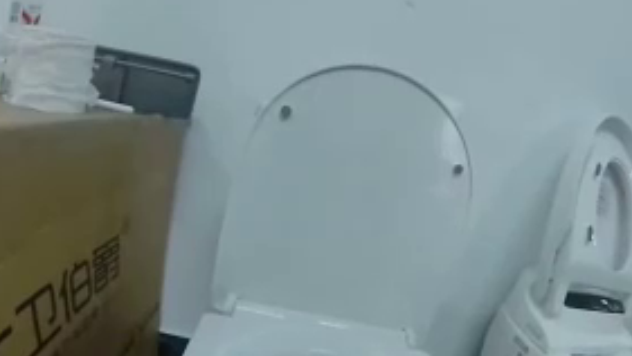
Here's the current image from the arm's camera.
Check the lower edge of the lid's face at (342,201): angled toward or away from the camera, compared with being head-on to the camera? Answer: Away
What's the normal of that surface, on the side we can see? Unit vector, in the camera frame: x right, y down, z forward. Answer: [0.02, 0.08, -1.00]
